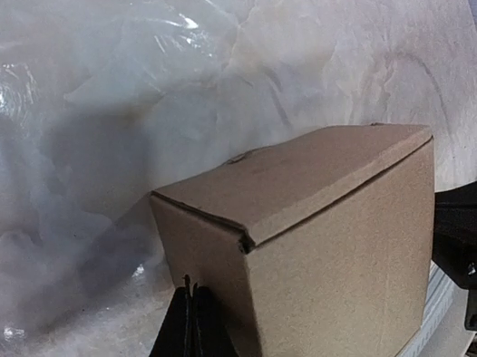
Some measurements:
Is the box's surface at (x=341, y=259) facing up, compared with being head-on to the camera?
No
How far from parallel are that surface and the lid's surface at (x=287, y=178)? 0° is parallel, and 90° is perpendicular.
89 deg
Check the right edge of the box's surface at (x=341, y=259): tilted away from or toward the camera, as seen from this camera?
Away
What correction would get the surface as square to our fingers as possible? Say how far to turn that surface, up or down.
Turn it 24 deg down
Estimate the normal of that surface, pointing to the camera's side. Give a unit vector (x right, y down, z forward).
x=0.53, y=0.13, z=-0.84
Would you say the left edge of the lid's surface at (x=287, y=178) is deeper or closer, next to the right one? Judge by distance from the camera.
Deeper
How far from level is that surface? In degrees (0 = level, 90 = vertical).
88 deg
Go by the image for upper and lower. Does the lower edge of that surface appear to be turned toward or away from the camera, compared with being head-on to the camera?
Toward
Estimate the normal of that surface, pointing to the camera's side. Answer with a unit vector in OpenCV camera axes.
x=-0.19, y=-0.94, z=-0.30
